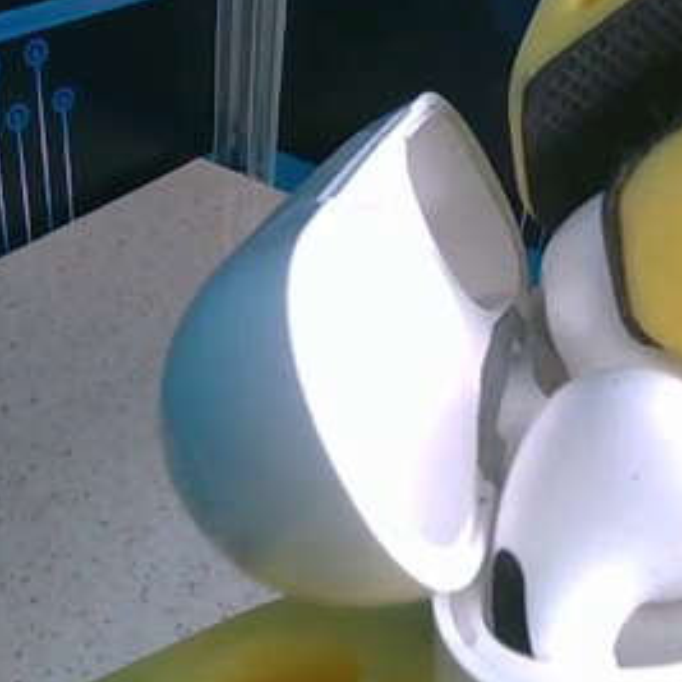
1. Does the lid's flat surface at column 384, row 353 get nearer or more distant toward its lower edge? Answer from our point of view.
nearer
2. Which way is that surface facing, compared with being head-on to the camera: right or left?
right
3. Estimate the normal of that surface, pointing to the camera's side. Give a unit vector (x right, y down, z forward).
[0.83, -0.36, -0.41]
